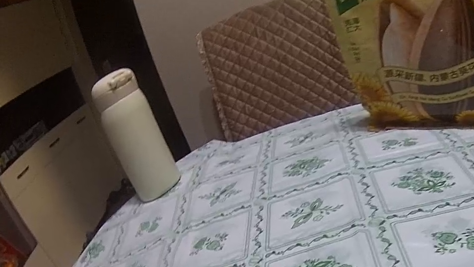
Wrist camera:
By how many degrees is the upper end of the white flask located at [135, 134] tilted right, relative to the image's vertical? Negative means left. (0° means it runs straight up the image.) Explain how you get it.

Ends: upper [112, 72]; lower [161, 195]
Result: -22

